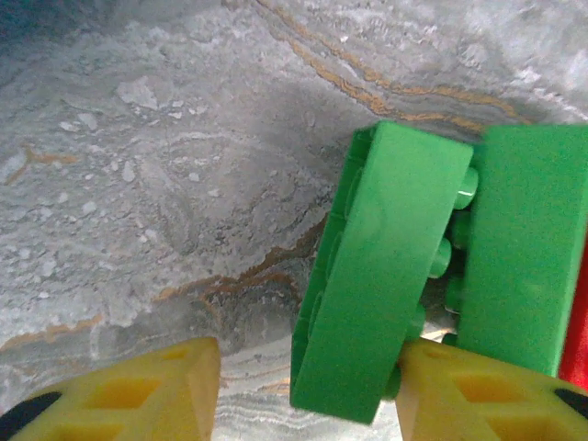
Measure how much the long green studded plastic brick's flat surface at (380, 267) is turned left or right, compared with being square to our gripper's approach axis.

1° left

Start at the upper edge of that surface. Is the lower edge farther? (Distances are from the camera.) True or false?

True

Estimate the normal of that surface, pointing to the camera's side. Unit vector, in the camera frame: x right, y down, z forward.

x=-0.05, y=0.15, z=-0.99

